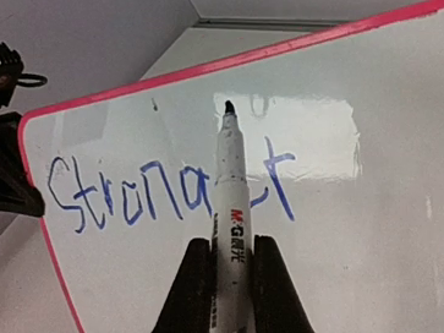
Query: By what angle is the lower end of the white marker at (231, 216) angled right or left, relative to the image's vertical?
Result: 1 deg right
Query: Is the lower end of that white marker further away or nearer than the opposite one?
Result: nearer
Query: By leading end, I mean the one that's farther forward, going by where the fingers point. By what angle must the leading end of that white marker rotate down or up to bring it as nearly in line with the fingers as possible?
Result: turn it 6 deg up
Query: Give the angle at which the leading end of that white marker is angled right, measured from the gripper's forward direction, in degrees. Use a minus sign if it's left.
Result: -1
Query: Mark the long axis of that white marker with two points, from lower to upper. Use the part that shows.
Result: (232, 332) and (230, 100)
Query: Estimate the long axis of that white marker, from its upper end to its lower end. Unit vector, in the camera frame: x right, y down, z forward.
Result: x=-0.01, y=0.61, z=-0.79
